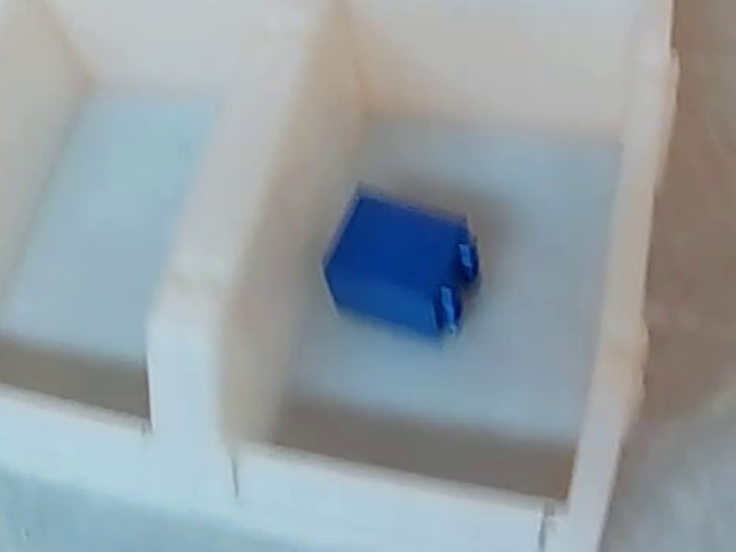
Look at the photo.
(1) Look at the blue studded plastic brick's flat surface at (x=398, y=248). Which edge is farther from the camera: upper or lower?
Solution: Upper
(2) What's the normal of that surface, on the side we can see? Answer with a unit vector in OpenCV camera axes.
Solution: x=-0.12, y=-0.37, z=-0.92
